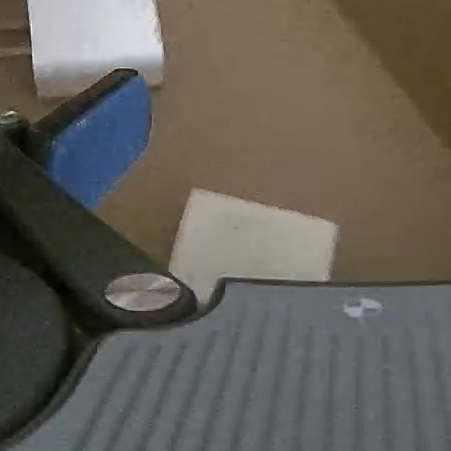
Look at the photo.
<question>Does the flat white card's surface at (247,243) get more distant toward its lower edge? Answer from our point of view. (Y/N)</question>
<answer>N</answer>
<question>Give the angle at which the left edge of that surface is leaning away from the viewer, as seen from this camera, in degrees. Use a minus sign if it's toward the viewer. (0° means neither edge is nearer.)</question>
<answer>-1</answer>
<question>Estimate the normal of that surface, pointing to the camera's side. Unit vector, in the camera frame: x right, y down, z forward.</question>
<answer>x=-0.01, y=-0.28, z=-0.96</answer>
